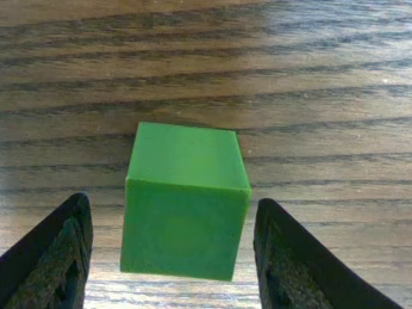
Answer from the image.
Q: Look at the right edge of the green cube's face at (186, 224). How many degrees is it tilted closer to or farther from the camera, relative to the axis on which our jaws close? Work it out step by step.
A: Normal (right, down, forward): (0.06, 0.42, -0.91)
Line between the fingertips: (1.00, 0.00, 0.00)
Result: 3 degrees farther.
